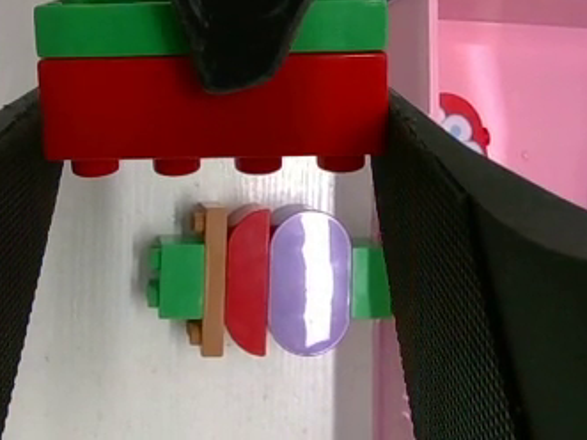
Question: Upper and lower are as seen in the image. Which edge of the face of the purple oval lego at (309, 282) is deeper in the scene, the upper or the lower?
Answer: the lower edge

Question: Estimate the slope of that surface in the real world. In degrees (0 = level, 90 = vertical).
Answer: 0 deg

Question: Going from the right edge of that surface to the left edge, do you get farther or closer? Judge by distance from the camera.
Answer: closer

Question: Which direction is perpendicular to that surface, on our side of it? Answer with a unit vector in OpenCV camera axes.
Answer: x=0.22, y=0.10, z=-0.97

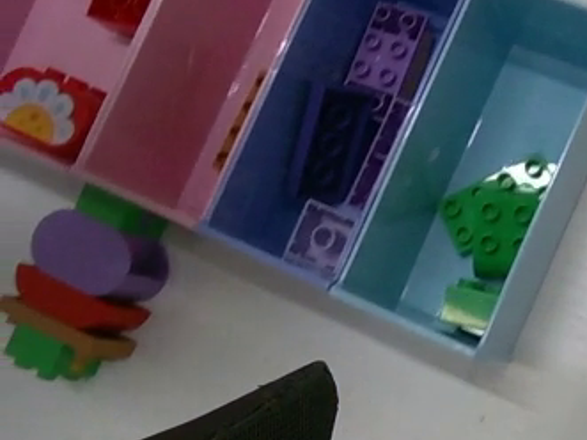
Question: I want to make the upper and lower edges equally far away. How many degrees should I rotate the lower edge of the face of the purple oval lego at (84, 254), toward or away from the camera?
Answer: turn it 12 deg away from the camera

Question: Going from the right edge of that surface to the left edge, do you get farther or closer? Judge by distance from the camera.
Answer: farther

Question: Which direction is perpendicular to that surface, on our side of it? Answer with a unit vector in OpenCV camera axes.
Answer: x=-0.46, y=-0.21, z=-0.86

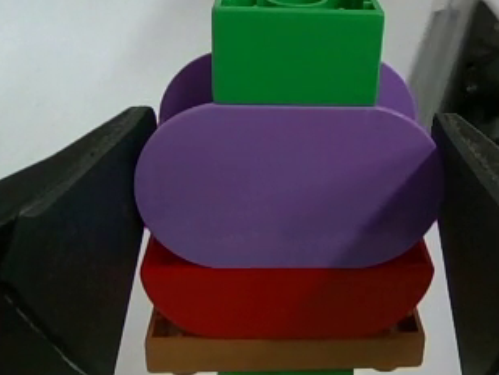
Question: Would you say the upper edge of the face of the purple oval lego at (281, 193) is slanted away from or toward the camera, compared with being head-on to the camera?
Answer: toward the camera

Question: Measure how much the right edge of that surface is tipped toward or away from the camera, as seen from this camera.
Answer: 1 deg toward the camera

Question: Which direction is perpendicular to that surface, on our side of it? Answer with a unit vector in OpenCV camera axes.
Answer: x=-0.06, y=0.50, z=-0.86

